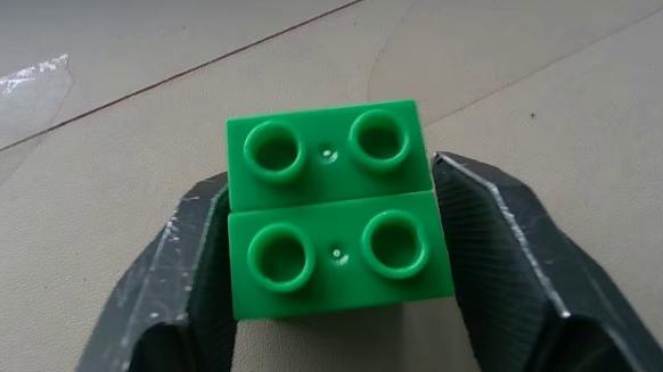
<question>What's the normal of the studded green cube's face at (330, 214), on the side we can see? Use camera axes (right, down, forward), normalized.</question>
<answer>(0.05, -0.36, -0.93)</answer>
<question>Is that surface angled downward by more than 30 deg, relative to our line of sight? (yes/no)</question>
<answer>no</answer>
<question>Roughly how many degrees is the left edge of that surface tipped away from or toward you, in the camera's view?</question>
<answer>toward me by 3 deg</answer>
